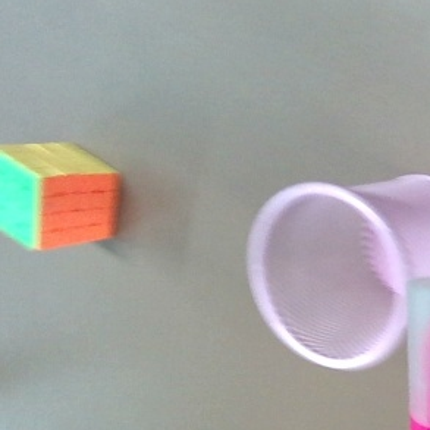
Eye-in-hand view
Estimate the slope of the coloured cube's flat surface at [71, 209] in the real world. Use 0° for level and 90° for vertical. 90°
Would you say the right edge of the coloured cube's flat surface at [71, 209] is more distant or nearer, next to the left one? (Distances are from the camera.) more distant
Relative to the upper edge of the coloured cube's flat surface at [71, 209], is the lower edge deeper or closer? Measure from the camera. deeper
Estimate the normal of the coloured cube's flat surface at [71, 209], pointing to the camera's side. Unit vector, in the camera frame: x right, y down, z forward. (0.65, 0.40, -0.64)
